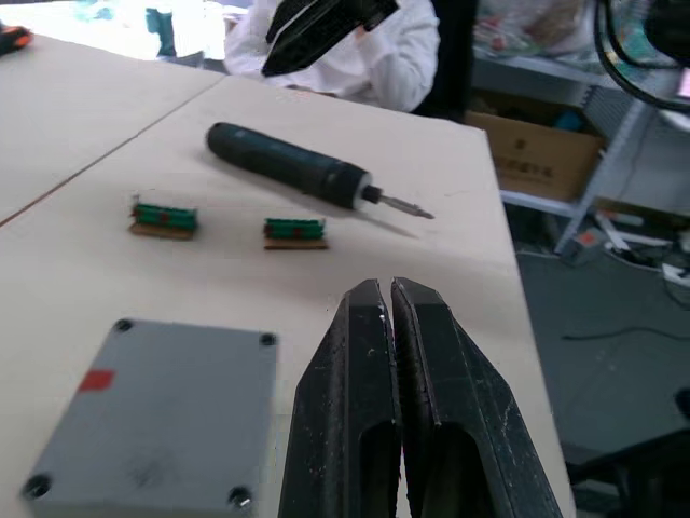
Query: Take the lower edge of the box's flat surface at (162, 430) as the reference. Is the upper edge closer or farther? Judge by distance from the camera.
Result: Farther
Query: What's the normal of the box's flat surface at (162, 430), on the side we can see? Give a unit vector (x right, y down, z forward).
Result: x=0.16, y=-0.78, z=-0.60
